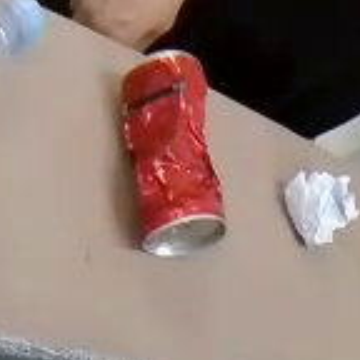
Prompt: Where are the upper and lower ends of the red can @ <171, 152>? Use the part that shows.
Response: <156, 53> and <189, 252>

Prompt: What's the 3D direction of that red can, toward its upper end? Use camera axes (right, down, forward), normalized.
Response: x=-0.18, y=-0.91, z=0.38

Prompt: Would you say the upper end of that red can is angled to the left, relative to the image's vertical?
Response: Yes

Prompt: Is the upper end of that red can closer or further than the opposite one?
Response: Further

